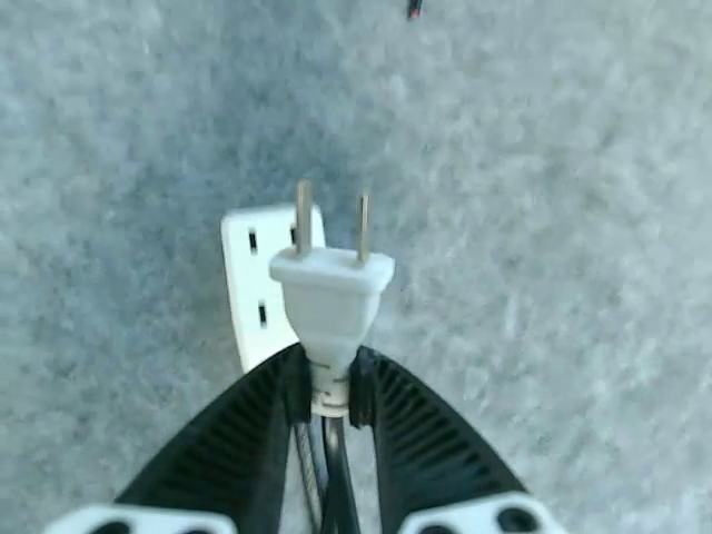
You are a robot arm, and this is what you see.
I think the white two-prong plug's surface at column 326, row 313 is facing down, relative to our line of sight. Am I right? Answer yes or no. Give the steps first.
Normal (right, down, forward): x=-0.22, y=0.58, z=-0.79
Result: yes
